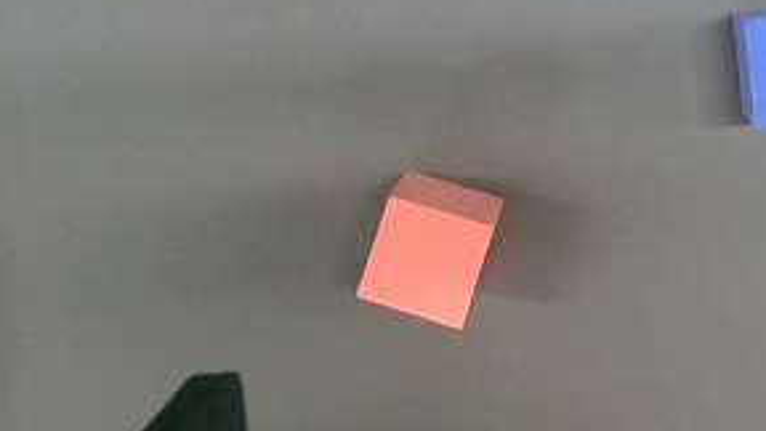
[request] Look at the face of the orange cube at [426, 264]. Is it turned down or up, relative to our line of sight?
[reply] down
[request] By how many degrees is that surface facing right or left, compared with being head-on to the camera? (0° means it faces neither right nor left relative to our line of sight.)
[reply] 11° left
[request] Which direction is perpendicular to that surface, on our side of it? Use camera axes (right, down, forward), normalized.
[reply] [-0.22, 0.22, -0.95]
